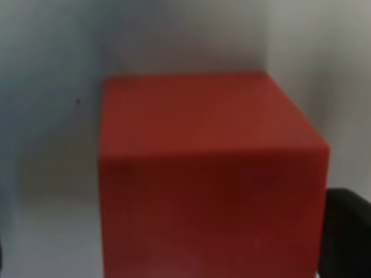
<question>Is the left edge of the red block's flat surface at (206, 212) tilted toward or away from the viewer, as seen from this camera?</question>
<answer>toward</answer>
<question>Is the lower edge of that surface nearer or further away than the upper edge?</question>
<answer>further away</answer>
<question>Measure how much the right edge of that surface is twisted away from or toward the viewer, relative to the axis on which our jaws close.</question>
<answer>away by 3°</answer>
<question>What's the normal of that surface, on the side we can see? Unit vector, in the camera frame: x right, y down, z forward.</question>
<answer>x=0.11, y=0.41, z=-0.90</answer>
